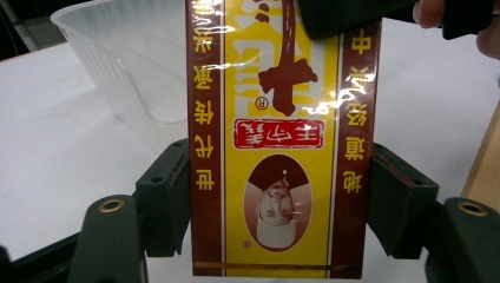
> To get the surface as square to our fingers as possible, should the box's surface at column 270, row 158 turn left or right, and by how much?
Turn it 3° right.
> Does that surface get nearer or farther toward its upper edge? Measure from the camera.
Nearer.
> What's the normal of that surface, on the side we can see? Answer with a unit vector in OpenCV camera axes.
x=-0.05, y=0.10, z=-0.99
